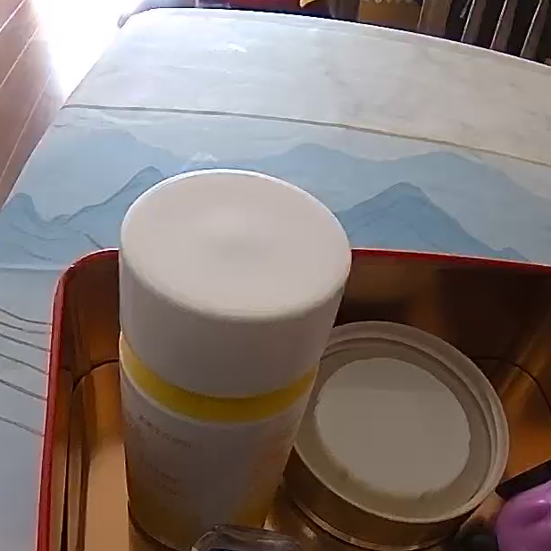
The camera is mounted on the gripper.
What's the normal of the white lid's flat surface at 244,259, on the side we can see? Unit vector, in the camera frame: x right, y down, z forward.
(0.15, -0.71, -0.69)

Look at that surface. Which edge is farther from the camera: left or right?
right

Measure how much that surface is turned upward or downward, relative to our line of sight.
47 deg up

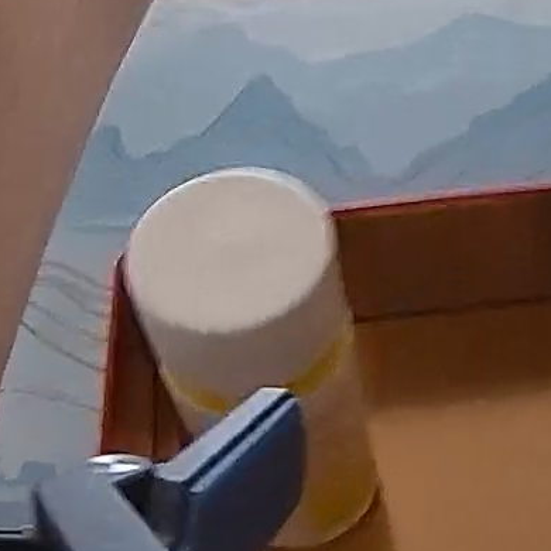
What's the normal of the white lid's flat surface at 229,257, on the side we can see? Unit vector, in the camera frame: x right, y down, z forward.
(-0.15, -0.61, -0.78)

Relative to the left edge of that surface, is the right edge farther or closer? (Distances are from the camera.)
closer

